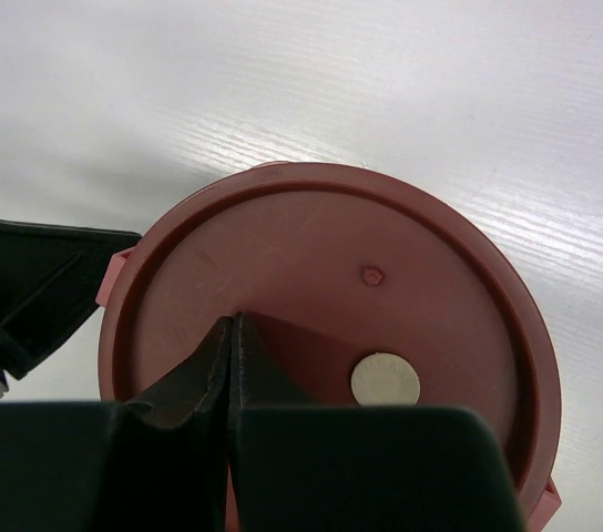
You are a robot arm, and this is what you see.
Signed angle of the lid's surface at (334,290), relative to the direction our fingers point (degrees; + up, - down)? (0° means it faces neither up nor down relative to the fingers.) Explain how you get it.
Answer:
Normal (right, down, forward): [-0.13, 0.14, -0.98]
Fingers: [-0.08, -0.76, 0.64]
Result: 42
